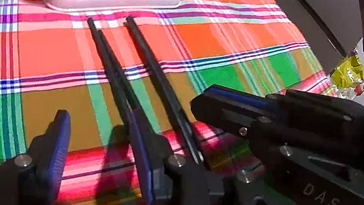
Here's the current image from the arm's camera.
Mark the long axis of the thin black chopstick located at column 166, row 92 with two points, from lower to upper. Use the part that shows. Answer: column 202, row 169 and column 127, row 17
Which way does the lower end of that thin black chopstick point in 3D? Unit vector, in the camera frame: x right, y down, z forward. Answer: x=0.45, y=0.86, z=-0.24
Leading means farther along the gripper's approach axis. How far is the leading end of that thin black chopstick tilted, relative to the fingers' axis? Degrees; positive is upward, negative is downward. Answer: 39
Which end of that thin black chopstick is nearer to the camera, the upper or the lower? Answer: The lower end.
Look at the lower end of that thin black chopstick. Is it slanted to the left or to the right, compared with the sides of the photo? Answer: To the right.
